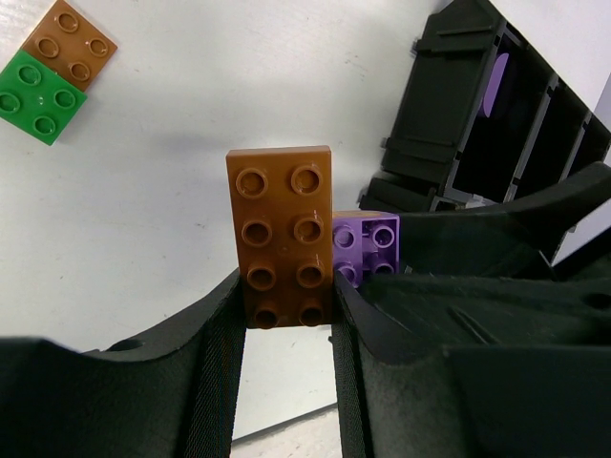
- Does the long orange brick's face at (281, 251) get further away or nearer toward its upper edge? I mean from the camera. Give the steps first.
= Normal (right, down, forward): x=0.06, y=0.36, z=-0.93
Result: Nearer.
